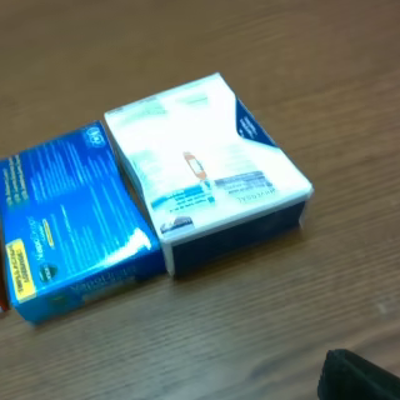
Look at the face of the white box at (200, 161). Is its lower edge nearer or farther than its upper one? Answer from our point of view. Nearer.
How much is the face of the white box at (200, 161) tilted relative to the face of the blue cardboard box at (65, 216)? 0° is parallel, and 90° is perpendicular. 3 degrees.
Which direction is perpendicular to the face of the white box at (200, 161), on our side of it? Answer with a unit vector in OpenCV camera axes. (-0.02, -0.62, -0.78)
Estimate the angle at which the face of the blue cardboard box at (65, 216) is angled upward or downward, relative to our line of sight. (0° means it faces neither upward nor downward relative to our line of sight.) Up by 37 degrees.
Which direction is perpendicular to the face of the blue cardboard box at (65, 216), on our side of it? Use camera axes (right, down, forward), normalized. (-0.06, -0.60, -0.80)
